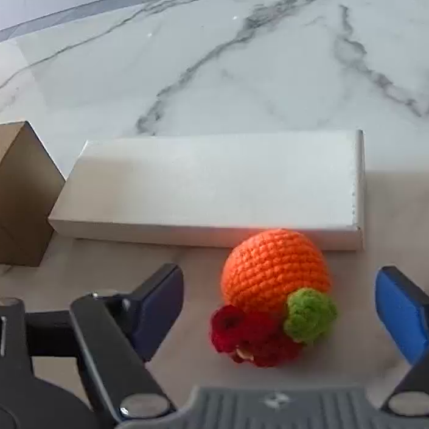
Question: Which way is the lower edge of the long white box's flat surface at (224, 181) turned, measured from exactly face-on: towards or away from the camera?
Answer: towards

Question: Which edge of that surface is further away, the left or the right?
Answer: left

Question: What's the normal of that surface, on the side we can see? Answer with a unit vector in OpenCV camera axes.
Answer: (-0.28, -0.60, -0.75)

